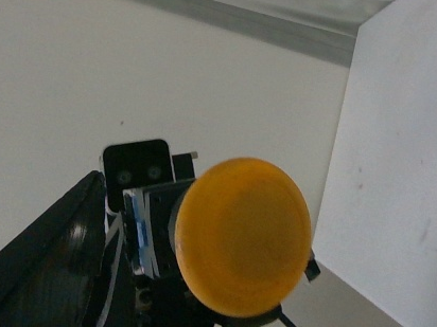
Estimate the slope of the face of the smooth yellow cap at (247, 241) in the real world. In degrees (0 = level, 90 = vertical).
84 deg
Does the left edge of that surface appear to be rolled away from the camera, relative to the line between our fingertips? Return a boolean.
False
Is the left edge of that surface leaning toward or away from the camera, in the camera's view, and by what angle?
Toward the camera by 16 deg
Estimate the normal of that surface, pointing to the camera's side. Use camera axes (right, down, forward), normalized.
[0.21, -0.02, -0.98]
